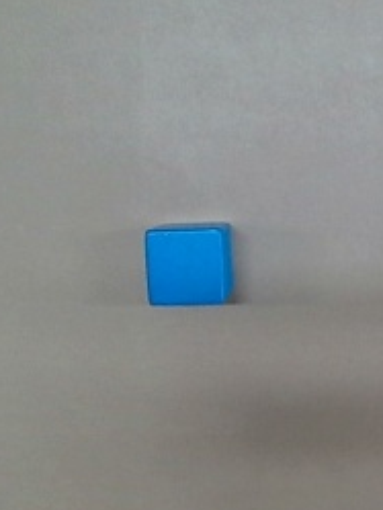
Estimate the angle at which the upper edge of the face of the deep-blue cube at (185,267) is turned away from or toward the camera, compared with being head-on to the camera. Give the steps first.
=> Normal (right, down, forward): (-0.18, 0.11, -0.98)
Result: toward by 7 degrees
